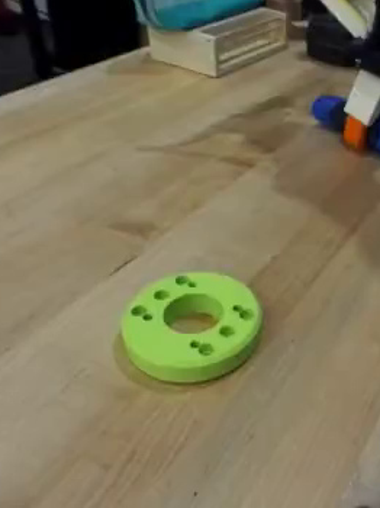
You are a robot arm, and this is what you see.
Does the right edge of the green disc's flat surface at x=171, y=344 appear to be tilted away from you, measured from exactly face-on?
No
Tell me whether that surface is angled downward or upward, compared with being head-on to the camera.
Up
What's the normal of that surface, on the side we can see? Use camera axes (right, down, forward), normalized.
[-0.08, -0.78, -0.62]
